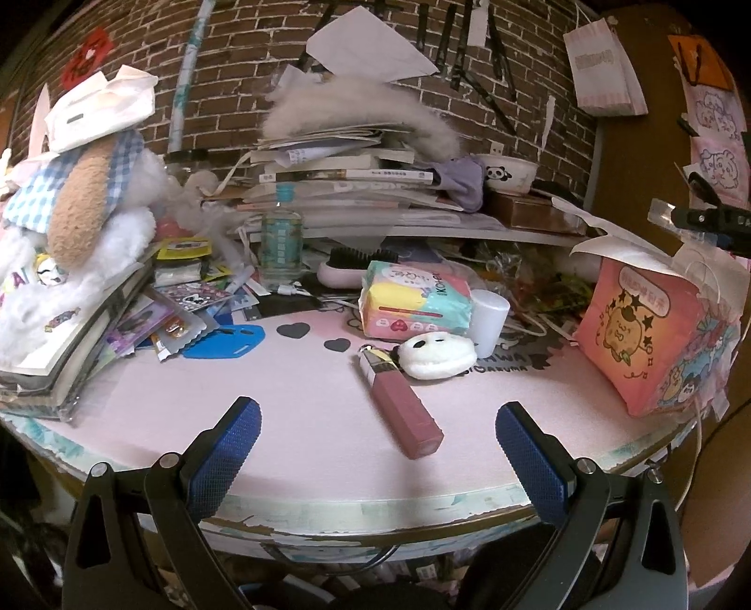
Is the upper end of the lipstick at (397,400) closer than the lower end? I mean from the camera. No.
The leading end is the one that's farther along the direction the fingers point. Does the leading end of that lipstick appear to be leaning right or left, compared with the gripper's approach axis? Left.
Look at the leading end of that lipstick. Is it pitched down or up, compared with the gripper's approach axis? Up.
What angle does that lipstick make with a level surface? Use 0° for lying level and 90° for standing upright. 1°.
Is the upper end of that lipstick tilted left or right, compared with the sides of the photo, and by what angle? Left by 28°.
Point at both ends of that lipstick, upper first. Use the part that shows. (367,343) and (427,456)
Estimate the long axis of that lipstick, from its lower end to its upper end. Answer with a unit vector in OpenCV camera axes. [-0.33, -0.50, 0.80]
